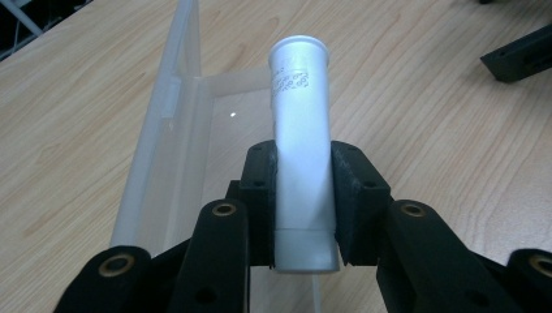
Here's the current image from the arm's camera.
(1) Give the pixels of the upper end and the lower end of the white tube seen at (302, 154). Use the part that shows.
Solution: (299, 35) and (306, 273)
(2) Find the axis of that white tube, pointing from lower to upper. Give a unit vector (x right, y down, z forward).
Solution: [0.00, -0.95, 0.33]
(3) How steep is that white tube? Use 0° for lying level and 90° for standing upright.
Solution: 11 degrees
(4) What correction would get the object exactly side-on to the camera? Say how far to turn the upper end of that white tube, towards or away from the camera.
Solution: turn it towards the camera by 23 degrees
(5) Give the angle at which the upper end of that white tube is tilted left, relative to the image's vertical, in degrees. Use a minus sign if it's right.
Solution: 2
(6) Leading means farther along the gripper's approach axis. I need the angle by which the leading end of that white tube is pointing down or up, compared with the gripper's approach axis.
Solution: up by 53 degrees
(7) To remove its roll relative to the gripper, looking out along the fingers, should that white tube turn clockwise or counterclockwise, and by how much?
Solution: 0 degrees
